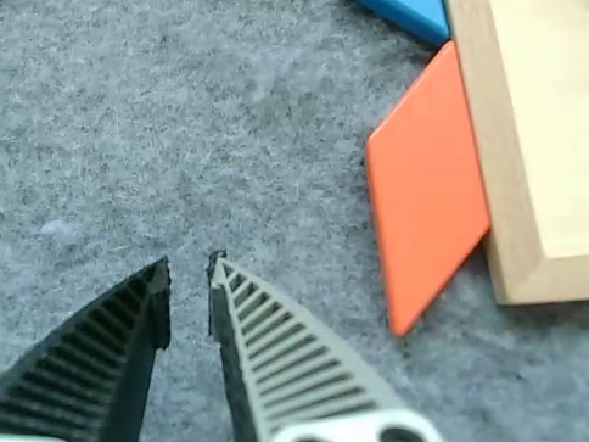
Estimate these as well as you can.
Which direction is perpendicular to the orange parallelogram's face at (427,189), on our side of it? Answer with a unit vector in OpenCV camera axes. [-0.01, -0.16, -0.99]
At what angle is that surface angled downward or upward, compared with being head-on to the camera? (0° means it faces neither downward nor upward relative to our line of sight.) 13 degrees up.
